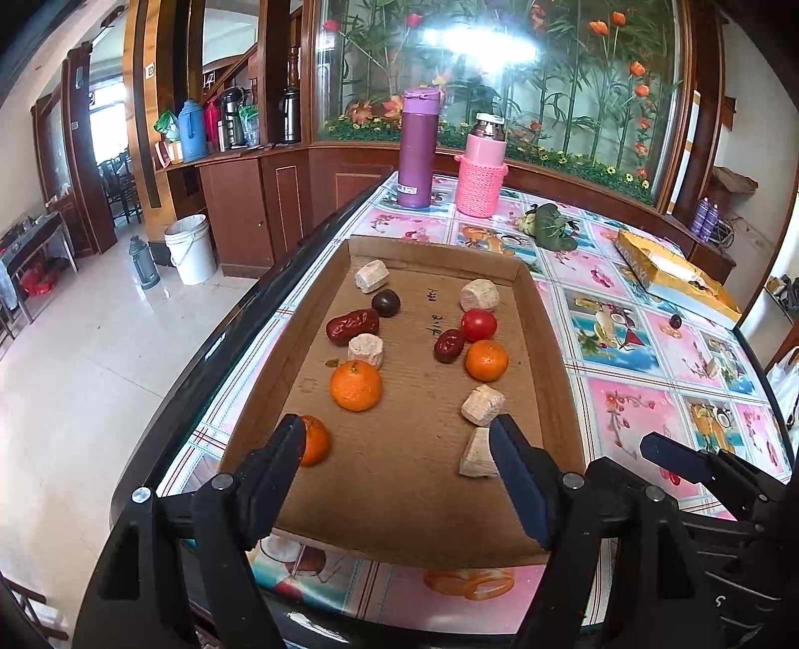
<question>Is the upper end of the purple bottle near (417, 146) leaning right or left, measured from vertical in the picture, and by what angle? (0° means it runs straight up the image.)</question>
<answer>right by 6°</answer>
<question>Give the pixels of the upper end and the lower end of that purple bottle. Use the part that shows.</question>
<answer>(423, 86) and (411, 207)</answer>
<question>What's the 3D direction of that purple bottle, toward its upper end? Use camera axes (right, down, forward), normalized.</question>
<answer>x=0.08, y=-0.76, z=-0.64</answer>
